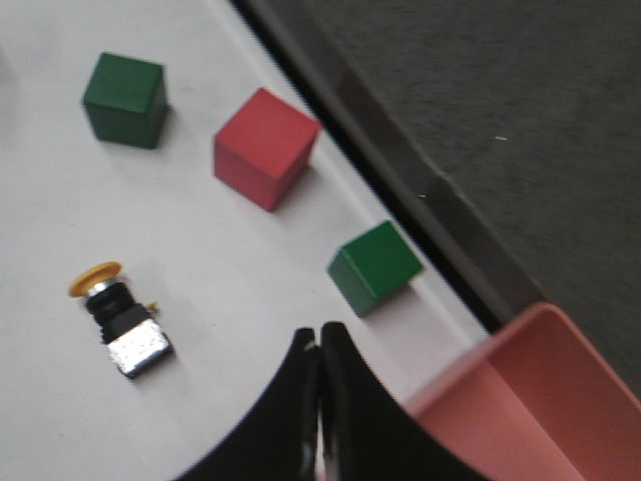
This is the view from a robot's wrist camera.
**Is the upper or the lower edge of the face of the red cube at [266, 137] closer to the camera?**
lower

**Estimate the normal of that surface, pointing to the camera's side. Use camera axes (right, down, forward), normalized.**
[0.20, -0.33, -0.92]

